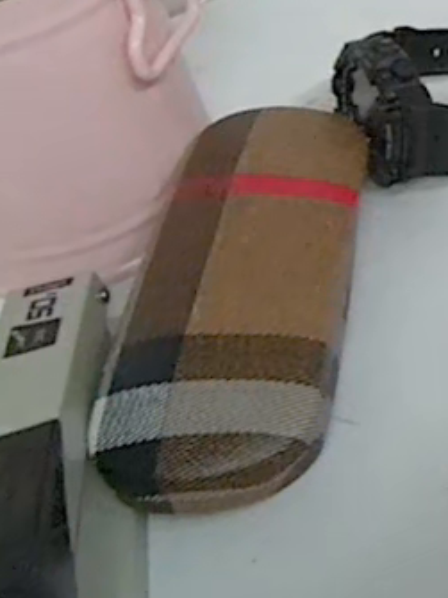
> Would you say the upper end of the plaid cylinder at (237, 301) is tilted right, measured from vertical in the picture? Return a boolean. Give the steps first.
Ends: upper (286, 103); lower (184, 513)
Result: True
